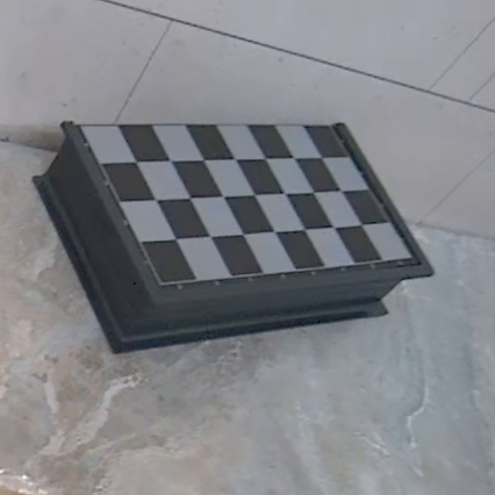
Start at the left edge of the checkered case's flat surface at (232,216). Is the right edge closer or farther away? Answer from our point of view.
farther away
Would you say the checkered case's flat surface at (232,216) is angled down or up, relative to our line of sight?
up
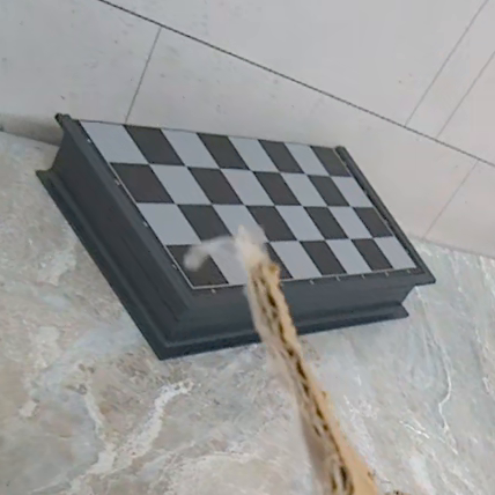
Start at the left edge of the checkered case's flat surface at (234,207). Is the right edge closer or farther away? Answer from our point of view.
farther away
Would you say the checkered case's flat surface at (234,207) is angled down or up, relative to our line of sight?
up
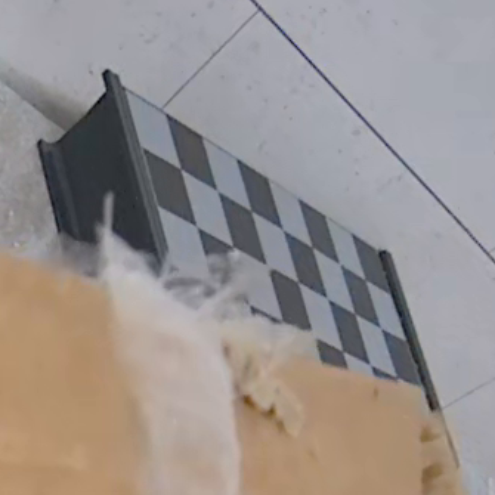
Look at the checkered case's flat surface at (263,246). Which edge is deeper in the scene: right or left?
right
